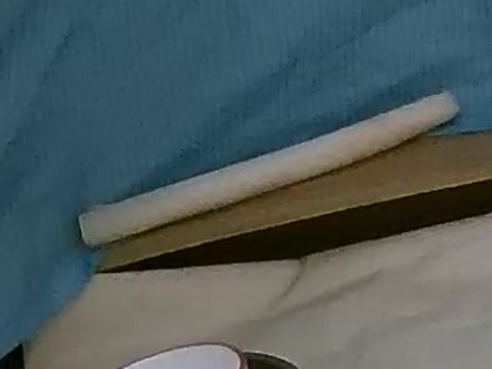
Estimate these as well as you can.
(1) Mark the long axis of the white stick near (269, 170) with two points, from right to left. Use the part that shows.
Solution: (459, 111) and (81, 238)
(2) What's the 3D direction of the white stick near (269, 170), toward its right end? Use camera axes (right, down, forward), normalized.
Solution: [0.94, -0.32, 0.09]
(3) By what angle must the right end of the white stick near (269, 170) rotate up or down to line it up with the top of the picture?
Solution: turn it down by 19 degrees
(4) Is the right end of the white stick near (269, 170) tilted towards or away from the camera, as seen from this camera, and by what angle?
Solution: away from the camera by 7 degrees
